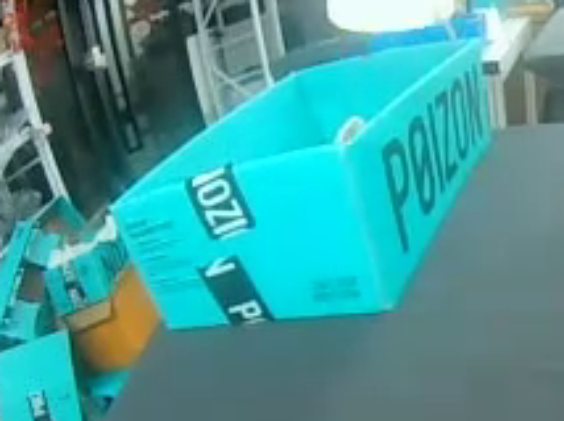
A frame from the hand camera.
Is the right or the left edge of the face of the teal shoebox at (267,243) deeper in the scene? the left edge
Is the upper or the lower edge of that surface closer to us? the upper edge
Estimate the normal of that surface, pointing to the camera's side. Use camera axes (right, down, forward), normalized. [-0.44, 0.48, -0.76]
